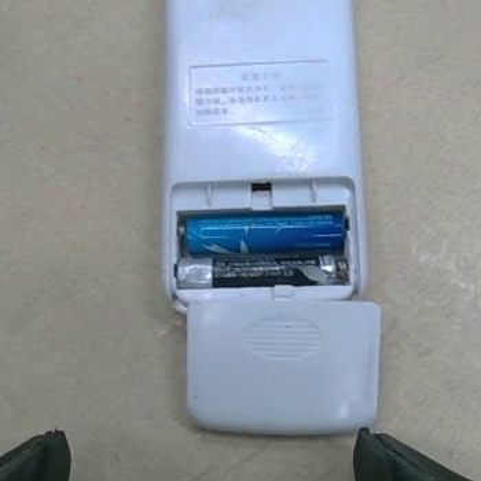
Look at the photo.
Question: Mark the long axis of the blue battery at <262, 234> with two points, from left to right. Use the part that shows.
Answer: <181, 237> and <345, 232>

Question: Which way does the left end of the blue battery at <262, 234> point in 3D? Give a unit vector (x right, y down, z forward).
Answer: x=-1.00, y=0.02, z=0.04

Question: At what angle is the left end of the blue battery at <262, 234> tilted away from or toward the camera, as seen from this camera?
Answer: 0°

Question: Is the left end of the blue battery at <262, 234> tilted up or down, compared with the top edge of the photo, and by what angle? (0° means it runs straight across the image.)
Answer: down by 2°

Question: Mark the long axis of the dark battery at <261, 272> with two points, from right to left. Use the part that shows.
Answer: <348, 271> and <176, 273>

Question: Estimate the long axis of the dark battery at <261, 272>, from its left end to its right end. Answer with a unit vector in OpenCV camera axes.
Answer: x=1.00, y=-0.01, z=-0.06

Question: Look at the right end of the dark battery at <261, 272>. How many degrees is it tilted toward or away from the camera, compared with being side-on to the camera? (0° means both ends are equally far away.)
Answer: toward the camera by 2°

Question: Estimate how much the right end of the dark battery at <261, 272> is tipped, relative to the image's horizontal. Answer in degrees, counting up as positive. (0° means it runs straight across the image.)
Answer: 1

